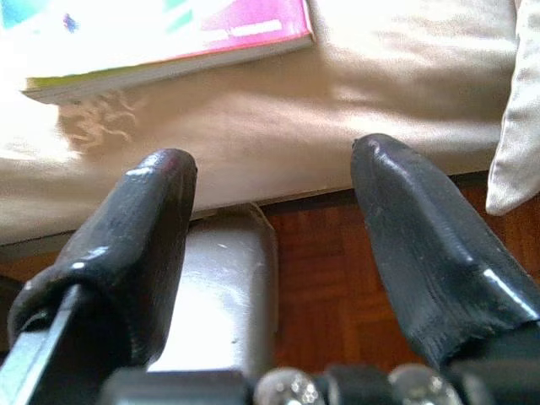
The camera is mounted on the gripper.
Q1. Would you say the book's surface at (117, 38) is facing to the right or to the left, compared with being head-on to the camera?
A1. Left

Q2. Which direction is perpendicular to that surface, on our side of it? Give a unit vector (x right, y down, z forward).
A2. [-0.10, 0.07, -0.99]

